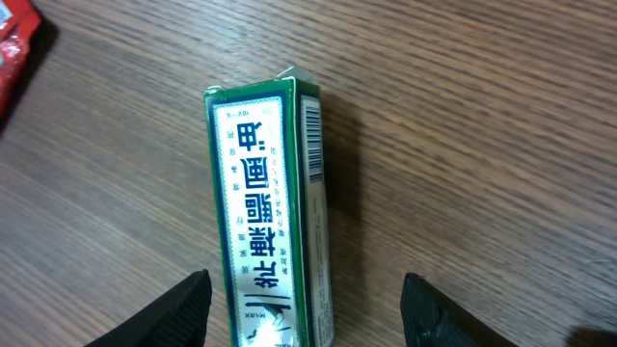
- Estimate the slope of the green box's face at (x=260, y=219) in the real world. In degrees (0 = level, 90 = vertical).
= 1°.
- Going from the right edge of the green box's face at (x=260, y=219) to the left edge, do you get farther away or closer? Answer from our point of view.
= Farther away.
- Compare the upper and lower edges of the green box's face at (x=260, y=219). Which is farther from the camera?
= Lower.
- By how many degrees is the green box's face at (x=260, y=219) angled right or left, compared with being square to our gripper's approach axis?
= 17° left.
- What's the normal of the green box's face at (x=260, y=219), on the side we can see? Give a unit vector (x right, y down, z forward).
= (-0.28, 0.10, -0.96)
